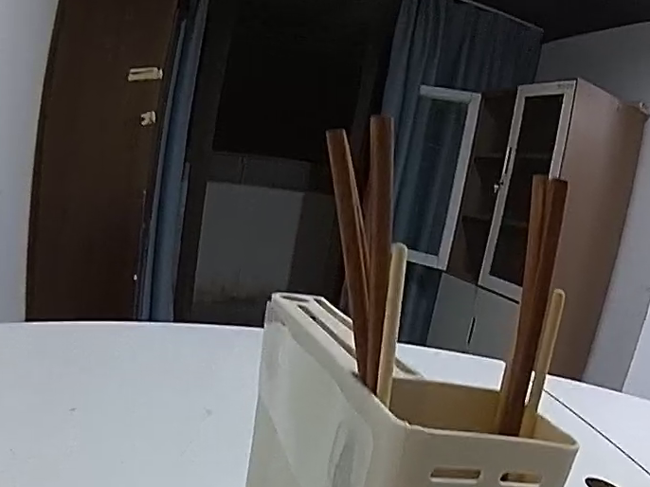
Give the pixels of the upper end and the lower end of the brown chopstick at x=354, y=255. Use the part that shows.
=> x=337, y=128 and x=367, y=384
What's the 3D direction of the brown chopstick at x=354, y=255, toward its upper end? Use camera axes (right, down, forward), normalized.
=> x=-0.10, y=-0.98, z=0.15
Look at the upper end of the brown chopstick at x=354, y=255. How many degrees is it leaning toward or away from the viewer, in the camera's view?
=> away by 8°
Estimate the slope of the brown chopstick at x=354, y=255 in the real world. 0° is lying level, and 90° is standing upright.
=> 70°
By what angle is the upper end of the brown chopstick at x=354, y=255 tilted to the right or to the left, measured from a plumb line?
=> left by 16°
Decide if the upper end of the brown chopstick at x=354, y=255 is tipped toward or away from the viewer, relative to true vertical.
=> away
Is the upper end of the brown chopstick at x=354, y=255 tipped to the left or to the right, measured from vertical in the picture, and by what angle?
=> left by 7°
